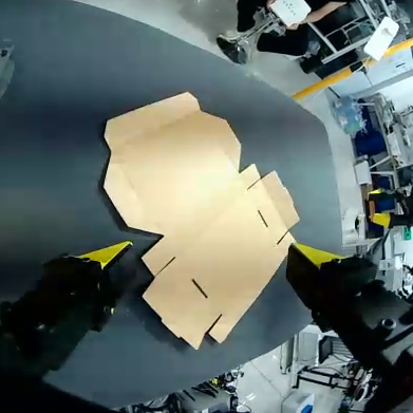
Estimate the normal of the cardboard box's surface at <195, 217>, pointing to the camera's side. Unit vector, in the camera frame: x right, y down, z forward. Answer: [0.59, -0.10, -0.80]
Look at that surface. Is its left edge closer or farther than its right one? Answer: closer
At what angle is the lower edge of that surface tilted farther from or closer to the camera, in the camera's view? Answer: 4 deg closer
